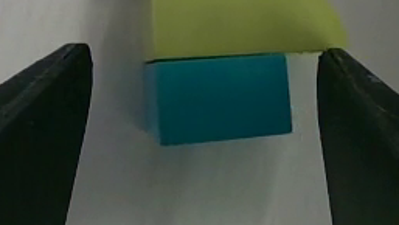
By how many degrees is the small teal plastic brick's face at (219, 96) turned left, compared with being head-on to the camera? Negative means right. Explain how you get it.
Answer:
Normal (right, down, forward): x=0.13, y=0.13, z=-0.98
Result: -9
